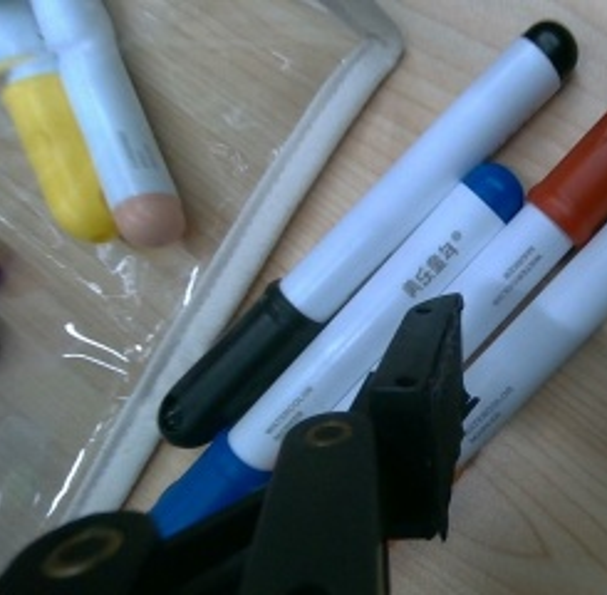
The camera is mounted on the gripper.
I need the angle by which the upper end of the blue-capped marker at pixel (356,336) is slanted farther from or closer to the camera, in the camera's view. 20° closer to the camera
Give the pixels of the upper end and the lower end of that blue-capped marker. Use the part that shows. (510,173) and (168,536)
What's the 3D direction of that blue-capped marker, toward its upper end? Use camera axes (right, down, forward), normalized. (0.63, -0.72, -0.30)
